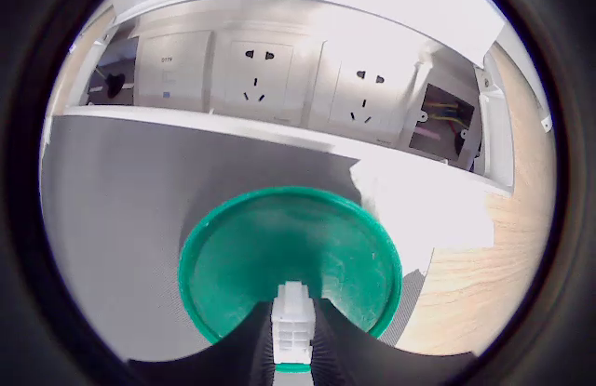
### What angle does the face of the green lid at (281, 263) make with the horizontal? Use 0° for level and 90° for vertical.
1 deg

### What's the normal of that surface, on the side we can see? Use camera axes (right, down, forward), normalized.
[0.04, 0.00, -1.00]

